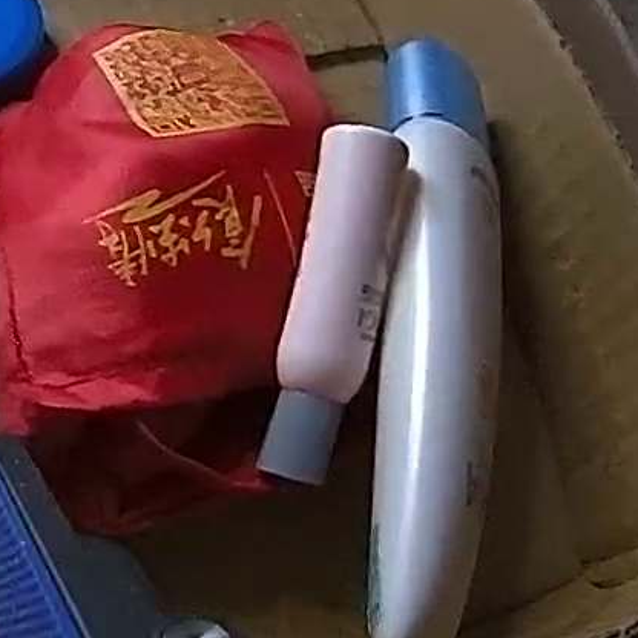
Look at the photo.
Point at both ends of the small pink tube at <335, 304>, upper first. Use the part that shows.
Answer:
<366, 125> and <289, 481>
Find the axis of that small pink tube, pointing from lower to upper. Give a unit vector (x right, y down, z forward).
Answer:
x=0.22, y=-0.97, z=0.11
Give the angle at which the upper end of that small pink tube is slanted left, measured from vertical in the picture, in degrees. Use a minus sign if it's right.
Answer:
-12
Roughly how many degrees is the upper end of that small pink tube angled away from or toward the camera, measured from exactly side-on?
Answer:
7° away
